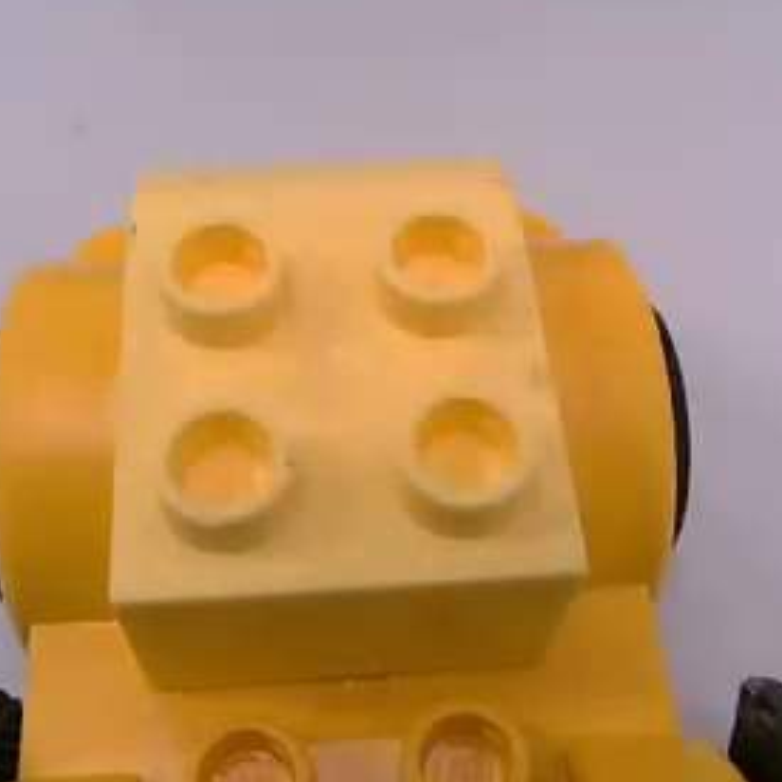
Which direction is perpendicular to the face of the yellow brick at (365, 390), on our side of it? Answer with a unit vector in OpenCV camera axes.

x=0.03, y=-0.46, z=-0.89

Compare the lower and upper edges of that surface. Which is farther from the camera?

upper

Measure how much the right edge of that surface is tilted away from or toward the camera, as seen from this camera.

1 deg away

